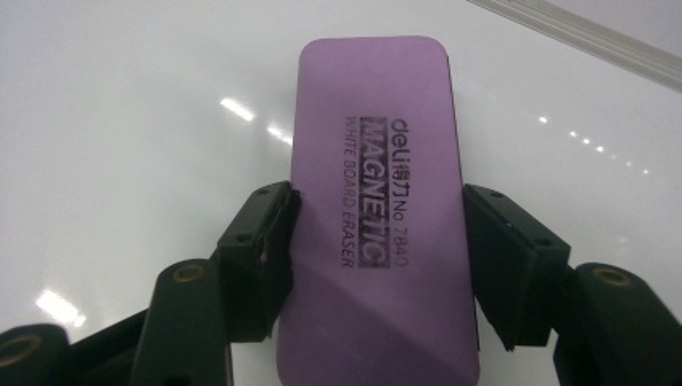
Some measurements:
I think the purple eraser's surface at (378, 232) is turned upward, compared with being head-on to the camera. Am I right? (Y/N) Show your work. Normal (right, down, forward): [-0.06, -0.31, -0.95]
Result: Y
